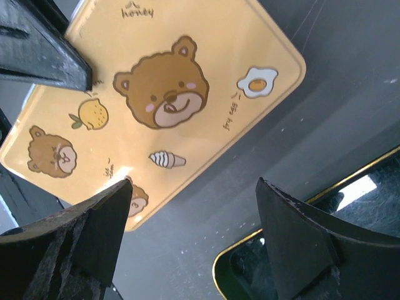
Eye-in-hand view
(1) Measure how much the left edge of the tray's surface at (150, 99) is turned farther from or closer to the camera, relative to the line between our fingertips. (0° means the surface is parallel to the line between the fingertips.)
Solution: 2° farther
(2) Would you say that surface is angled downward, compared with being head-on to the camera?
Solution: Yes
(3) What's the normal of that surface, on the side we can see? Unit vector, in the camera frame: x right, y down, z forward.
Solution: (-0.02, 0.47, -0.88)
